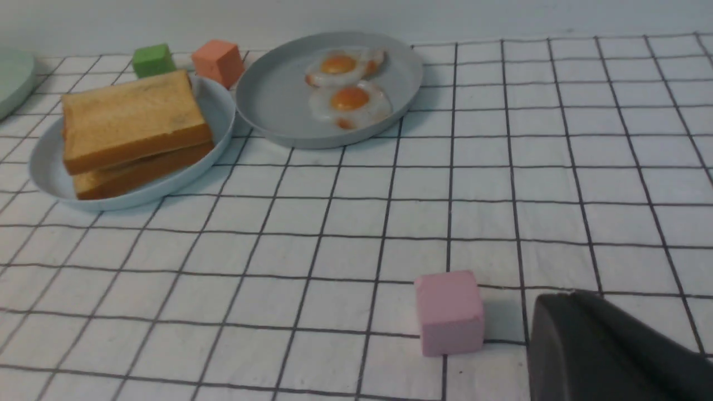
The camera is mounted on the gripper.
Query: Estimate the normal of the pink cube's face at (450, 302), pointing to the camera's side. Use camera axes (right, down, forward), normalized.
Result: [-0.19, -0.70, -0.69]
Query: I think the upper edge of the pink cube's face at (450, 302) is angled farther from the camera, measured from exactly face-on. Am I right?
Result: yes
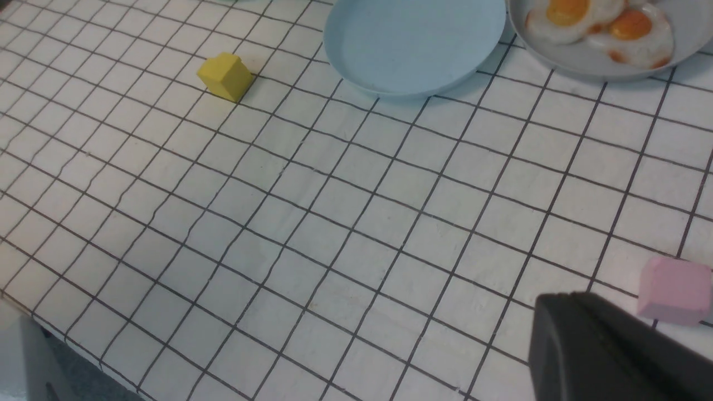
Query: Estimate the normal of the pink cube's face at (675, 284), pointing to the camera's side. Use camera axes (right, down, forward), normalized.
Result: [-0.33, -0.45, -0.83]
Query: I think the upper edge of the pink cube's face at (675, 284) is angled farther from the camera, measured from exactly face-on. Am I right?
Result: yes
